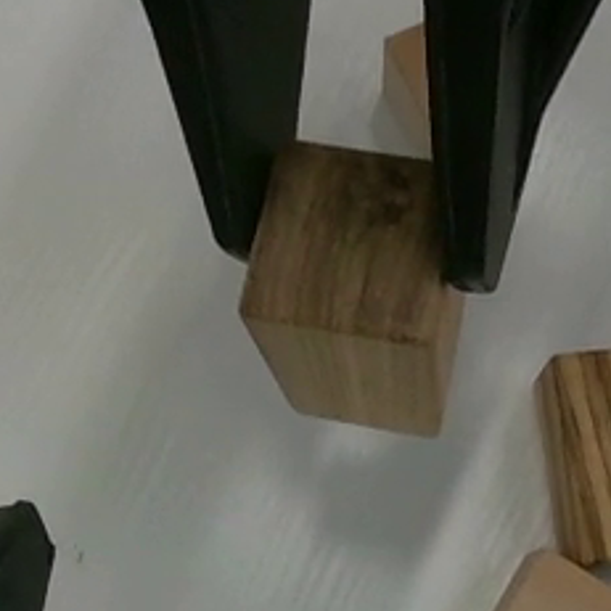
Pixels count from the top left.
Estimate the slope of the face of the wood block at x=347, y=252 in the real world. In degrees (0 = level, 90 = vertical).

5 deg

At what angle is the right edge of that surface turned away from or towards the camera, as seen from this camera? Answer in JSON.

{"direction": "towards", "degrees": 6}

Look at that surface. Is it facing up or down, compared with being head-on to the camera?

up

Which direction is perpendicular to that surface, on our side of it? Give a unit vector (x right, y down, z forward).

[-0.14, -0.33, -0.93]

